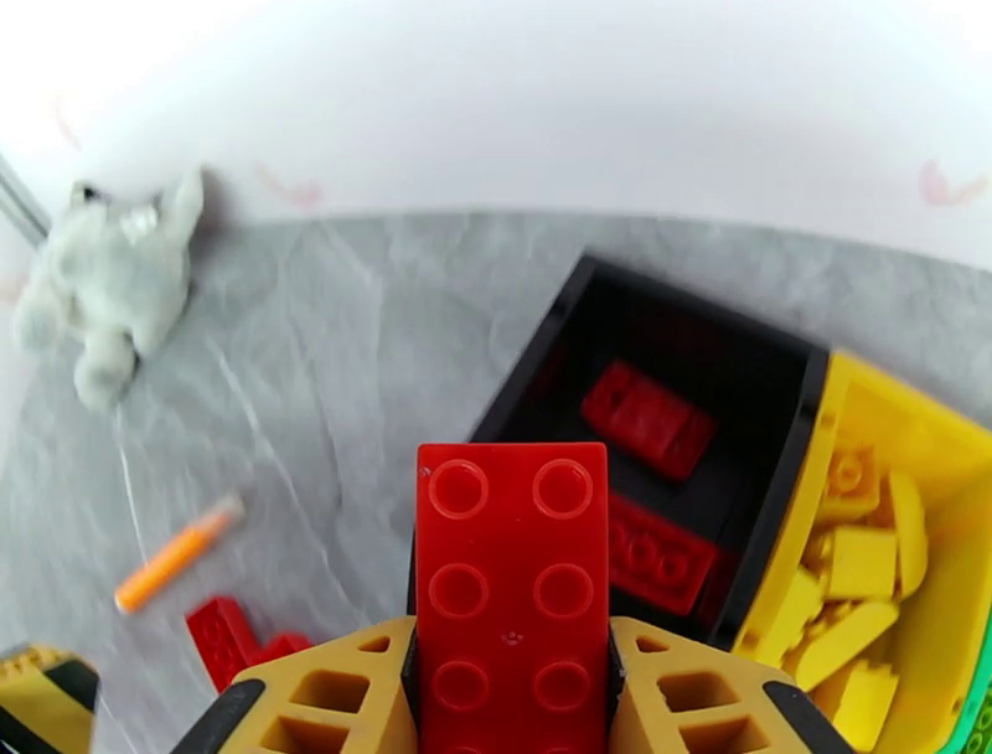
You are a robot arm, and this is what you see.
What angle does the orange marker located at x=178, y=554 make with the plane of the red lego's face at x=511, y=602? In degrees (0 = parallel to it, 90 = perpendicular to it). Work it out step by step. Ends: right x=242, y=500; left x=118, y=607
Axis, left to right (right, down, forward): x=0.78, y=-0.60, z=0.19
Other normal: x=-0.09, y=-0.29, z=-0.95
Result: 5°
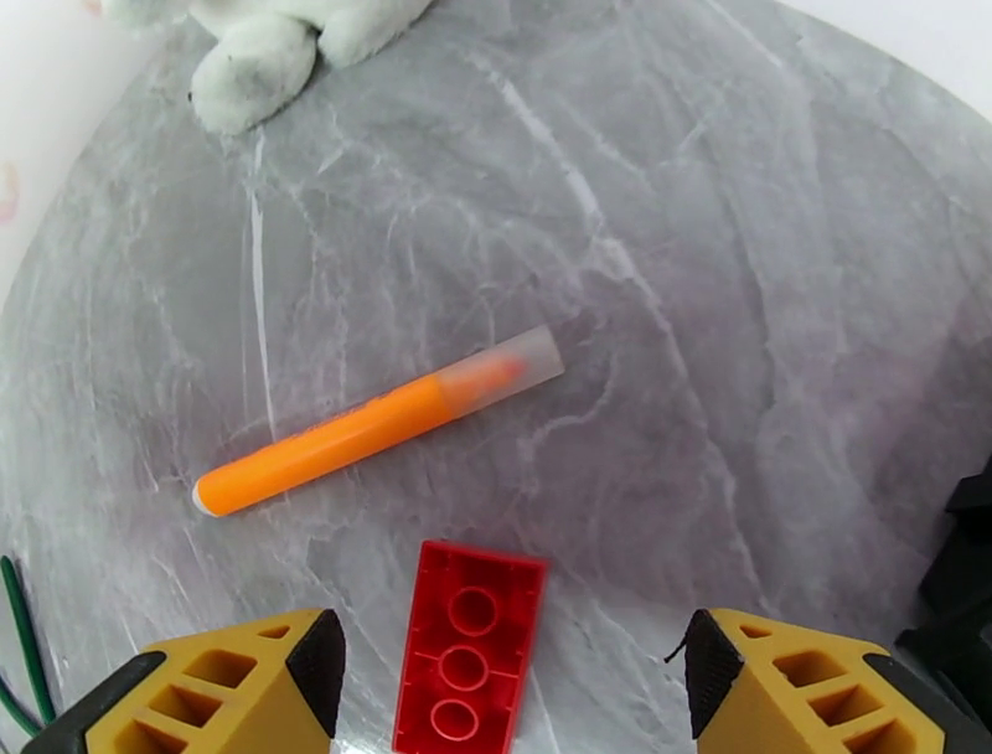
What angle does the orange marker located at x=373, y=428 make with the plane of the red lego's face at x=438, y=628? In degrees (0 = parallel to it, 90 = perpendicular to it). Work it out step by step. Ends: left x=196, y=506; right x=557, y=348
Axis, right to left (right, down, forward): x=-0.92, y=0.40, z=0.04
Other normal: x=-0.16, y=-0.25, z=-0.95
Result: 0°
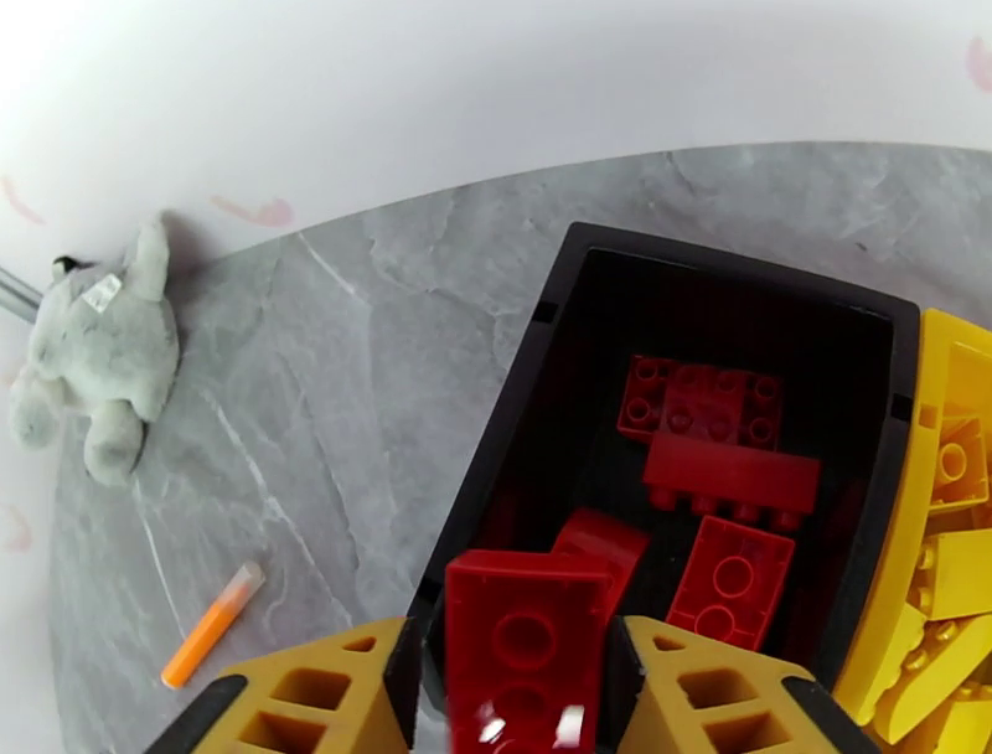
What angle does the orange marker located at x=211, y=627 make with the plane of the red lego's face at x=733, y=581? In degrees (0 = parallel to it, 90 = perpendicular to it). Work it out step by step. Ends: upper x=260, y=567; lower x=166, y=686
Axis, lower to upper (right, down, forward): x=0.67, y=-0.74, z=0.04
Other normal: x=-0.35, y=-0.25, z=-0.90
Result: 5°
